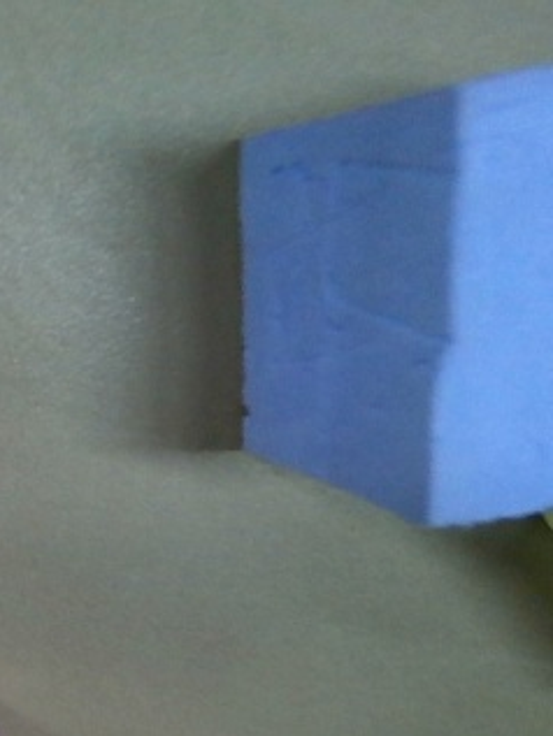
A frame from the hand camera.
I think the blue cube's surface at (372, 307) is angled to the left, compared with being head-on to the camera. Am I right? yes
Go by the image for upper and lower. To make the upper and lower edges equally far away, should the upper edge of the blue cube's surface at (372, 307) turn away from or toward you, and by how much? turn it away from me by 6°
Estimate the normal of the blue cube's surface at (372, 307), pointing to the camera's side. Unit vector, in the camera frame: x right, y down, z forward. [-0.87, 0.08, -0.49]
